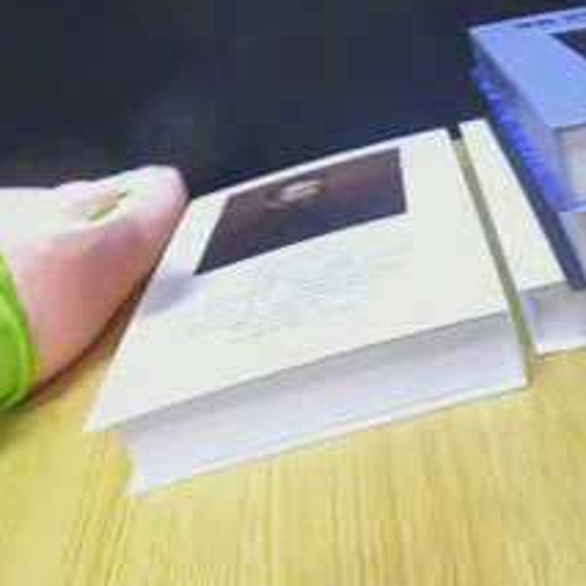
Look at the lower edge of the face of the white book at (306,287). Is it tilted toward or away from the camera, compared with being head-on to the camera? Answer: Toward.
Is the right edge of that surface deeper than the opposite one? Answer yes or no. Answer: No.
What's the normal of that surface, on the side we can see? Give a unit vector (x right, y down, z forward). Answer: x=-0.36, y=-0.83, z=-0.42
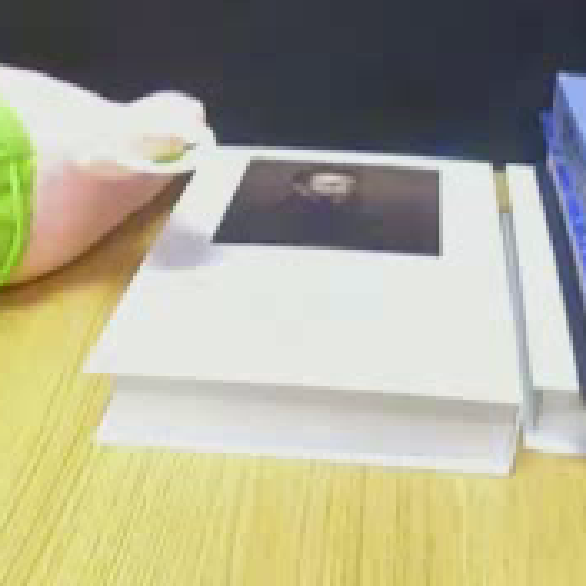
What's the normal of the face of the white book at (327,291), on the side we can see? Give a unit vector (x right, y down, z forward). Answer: x=-0.01, y=-0.87, z=-0.49
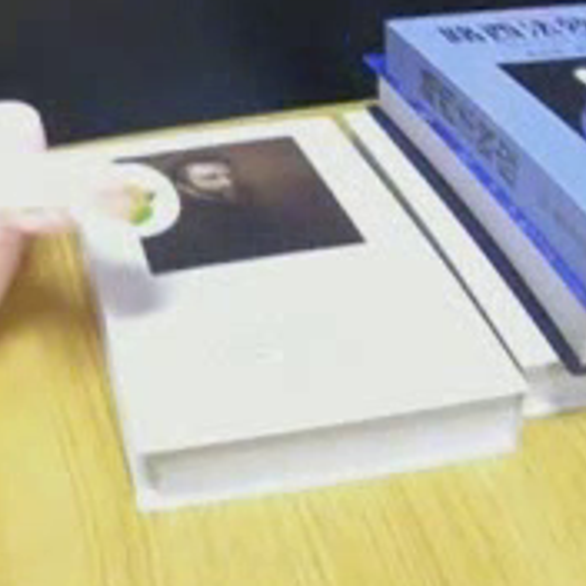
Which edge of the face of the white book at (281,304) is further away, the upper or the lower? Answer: Upper.
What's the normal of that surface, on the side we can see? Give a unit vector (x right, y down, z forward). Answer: x=0.01, y=-0.79, z=-0.61
